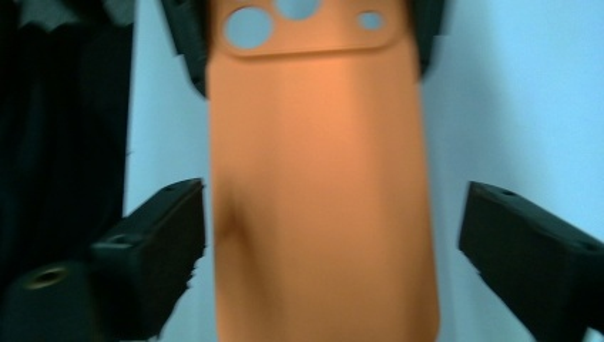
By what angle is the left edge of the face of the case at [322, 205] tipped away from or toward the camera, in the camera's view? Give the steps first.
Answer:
Normal (right, down, forward): x=0.00, y=-0.12, z=-0.99
Result: 4 degrees toward
